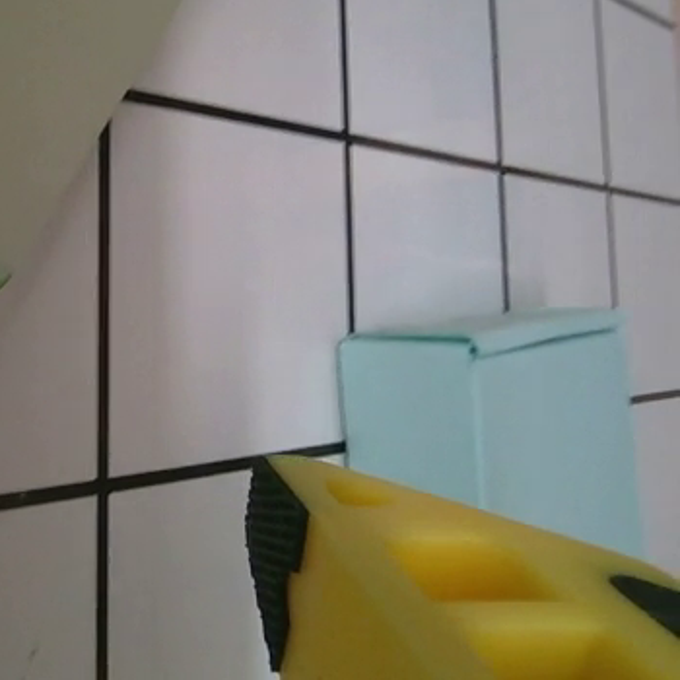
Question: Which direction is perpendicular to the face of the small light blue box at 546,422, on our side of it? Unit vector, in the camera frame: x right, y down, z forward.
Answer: x=0.80, y=0.00, z=-0.60

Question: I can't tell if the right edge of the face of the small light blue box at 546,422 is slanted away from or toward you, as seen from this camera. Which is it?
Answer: away

